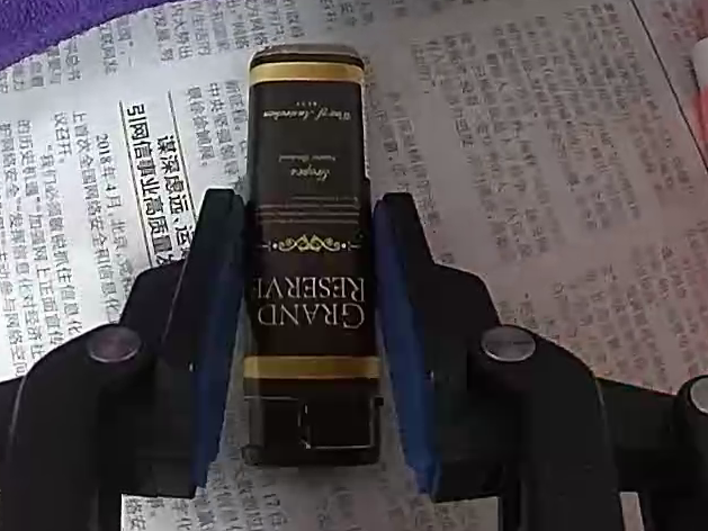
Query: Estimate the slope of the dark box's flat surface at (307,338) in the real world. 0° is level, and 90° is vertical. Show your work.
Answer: Normal (right, down, forward): [0.09, -0.12, -0.99]
Up: [0.15, -0.16, -0.98]
Result: 4°
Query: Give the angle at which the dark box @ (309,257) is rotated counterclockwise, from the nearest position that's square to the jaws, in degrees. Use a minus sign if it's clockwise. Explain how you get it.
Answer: Ends: upper (304,45); lower (314,466)
Axis, lower to upper (right, down, forward): [-0.04, -0.99, 0.14]
Fingers: [-0.07, -0.56, 0.82]
Result: 2
